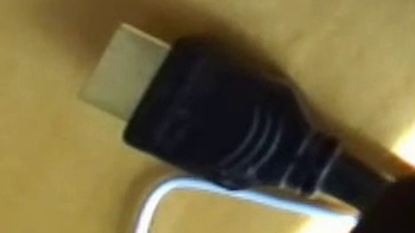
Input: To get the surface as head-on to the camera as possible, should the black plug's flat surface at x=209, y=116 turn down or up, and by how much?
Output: Turn it down by 1 deg
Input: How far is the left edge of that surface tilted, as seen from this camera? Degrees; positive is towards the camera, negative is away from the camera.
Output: -18
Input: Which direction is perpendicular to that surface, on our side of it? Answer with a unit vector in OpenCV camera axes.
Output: (-0.31, -0.02, -0.95)
